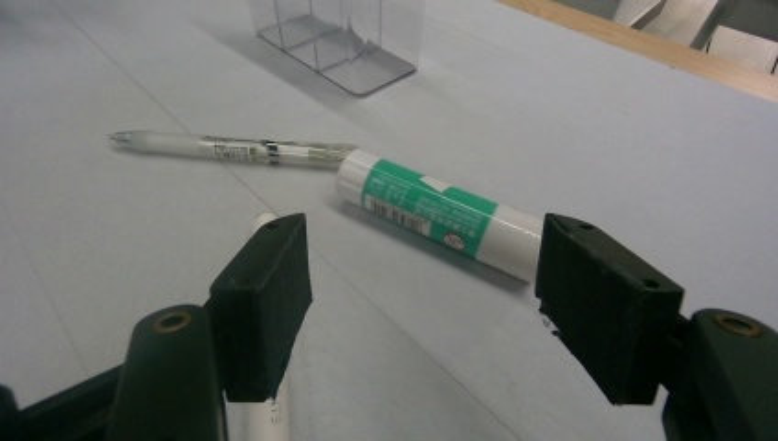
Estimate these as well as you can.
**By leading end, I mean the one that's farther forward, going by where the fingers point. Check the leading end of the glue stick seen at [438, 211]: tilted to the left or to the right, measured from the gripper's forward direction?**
Left.

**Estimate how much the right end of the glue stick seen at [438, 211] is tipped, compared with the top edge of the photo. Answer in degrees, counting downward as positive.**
23

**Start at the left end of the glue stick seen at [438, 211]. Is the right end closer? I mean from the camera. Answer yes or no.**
Yes.

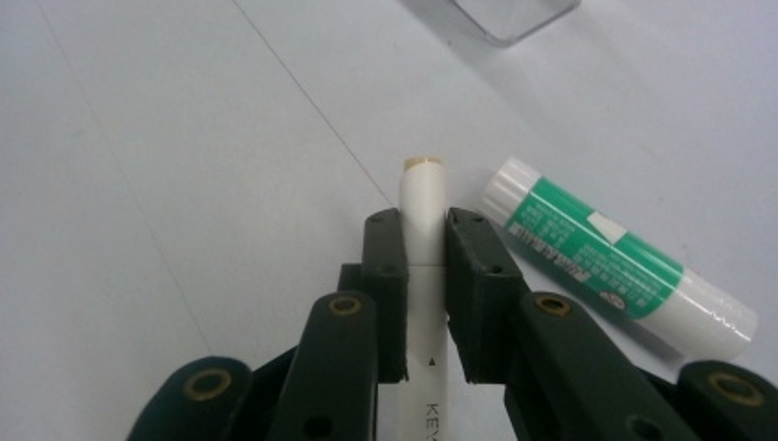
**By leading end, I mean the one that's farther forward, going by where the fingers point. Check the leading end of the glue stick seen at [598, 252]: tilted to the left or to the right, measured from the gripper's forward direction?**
Left.

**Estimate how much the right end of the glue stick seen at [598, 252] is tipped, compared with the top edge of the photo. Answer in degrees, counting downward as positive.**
35

